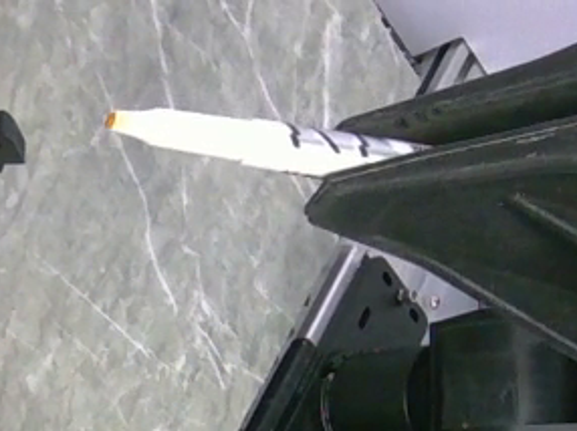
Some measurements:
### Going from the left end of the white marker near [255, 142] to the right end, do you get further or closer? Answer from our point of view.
further

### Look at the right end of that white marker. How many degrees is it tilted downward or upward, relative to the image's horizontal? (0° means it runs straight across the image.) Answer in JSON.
{"direction": "down", "degrees": 7}

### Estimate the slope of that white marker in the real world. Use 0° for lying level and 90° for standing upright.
33 deg

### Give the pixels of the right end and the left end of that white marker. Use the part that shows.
[417, 163] and [106, 123]

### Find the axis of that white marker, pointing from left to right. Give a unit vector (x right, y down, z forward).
(0.96, 0.19, 0.23)

